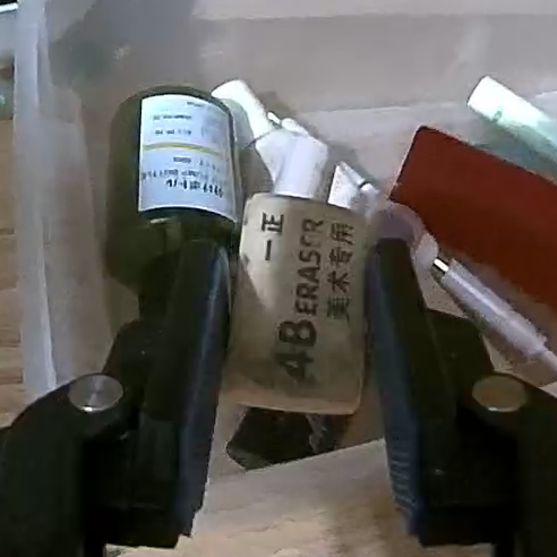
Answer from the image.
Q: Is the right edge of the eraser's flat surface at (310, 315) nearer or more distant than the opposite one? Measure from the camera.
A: More distant
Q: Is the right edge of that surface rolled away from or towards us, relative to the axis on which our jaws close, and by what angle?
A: Away by 11 deg
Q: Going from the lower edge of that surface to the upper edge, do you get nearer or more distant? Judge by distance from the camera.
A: More distant
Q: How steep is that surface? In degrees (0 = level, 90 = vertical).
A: 5 deg
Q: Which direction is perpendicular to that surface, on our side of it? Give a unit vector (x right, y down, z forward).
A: (0.18, -0.42, -0.89)
